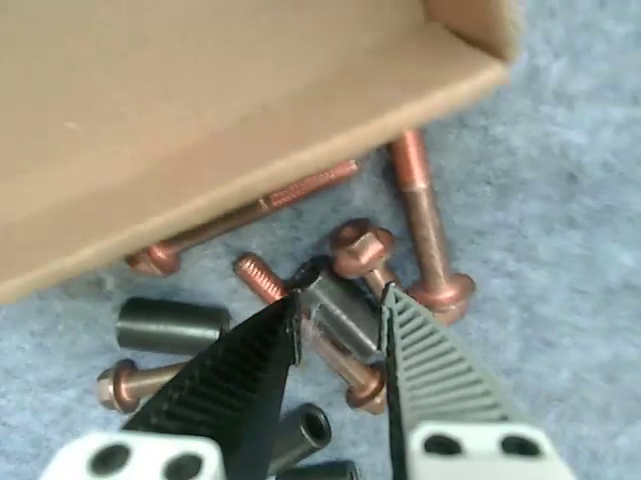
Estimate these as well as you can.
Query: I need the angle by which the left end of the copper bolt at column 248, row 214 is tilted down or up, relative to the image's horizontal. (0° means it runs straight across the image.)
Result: 25 degrees down
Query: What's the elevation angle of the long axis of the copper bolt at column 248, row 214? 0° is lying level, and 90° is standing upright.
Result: 5 degrees
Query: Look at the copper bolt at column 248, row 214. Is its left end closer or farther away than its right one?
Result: farther away
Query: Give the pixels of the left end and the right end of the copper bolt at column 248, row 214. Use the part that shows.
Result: column 130, row 269 and column 357, row 162
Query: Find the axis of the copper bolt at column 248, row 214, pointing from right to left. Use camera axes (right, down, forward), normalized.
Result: (-0.90, 0.40, 0.20)
